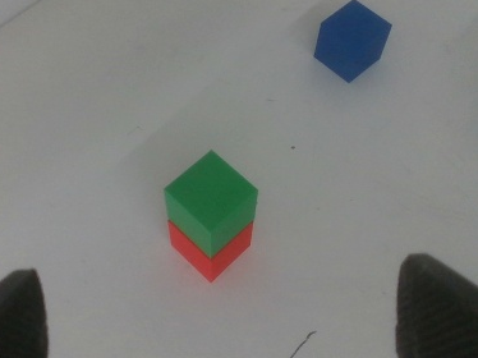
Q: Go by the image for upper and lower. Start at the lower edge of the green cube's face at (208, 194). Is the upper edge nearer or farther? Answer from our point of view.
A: Farther
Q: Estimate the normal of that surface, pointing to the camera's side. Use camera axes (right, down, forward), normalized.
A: [0.06, -0.34, -0.94]
